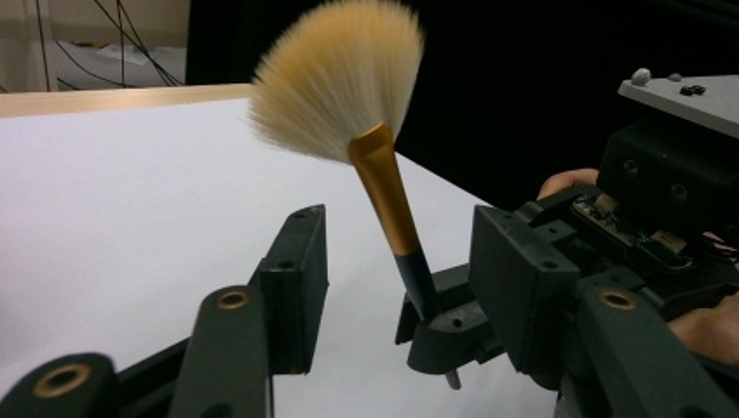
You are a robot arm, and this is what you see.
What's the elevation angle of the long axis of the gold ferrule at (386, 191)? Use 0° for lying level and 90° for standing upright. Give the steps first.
Ends: upper (363, 129); lower (410, 253)
Axis, lower to upper (right, down, forward): x=-0.28, y=-0.63, z=-0.73
Up: x=0.32, y=-0.80, z=-0.51
Result: 52°
